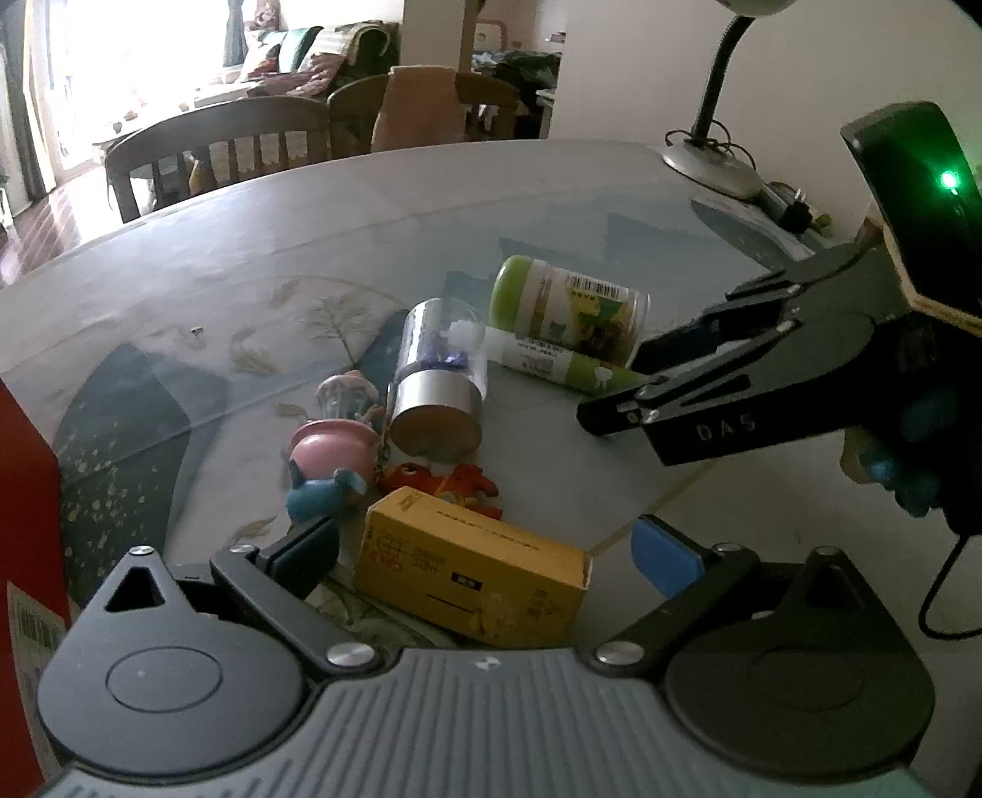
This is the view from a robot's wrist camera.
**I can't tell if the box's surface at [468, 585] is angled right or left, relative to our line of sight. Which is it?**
Left

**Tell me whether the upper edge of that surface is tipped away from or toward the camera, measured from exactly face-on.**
Toward

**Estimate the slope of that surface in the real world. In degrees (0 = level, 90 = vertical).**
49 deg

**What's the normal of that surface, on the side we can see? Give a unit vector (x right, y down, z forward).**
[-0.18, 0.07, -0.98]

